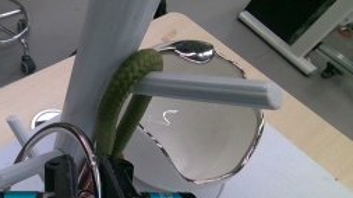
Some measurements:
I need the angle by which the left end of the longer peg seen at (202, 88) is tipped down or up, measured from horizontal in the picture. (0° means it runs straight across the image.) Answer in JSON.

{"direction": "up", "degrees": 6}

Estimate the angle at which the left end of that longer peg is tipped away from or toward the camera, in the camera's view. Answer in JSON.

{"direction": "away", "degrees": 29}

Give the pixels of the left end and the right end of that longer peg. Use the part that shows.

(134, 81) and (283, 97)

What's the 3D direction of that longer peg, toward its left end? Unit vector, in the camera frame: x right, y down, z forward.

x=-0.84, y=-0.15, z=0.52

